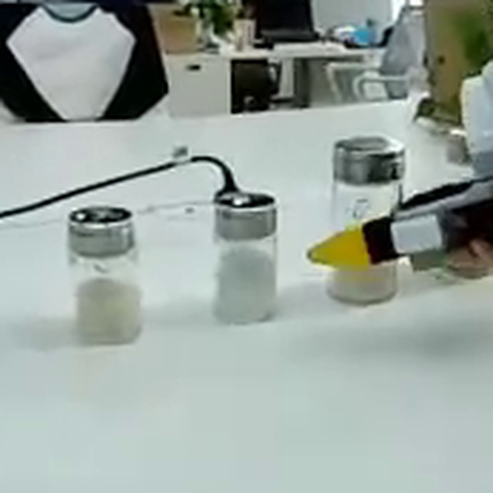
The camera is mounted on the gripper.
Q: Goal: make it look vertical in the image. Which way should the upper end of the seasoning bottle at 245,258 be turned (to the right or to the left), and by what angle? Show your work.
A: Ends: upper 243,192; lower 245,323
Result: turn it right by 1 degree
